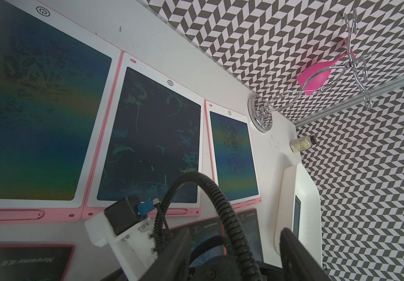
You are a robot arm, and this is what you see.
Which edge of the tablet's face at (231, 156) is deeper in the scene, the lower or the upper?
the upper edge
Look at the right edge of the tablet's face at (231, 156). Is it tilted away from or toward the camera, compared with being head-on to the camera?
away
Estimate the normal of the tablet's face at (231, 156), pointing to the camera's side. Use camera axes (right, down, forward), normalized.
(0.60, -0.29, -0.75)
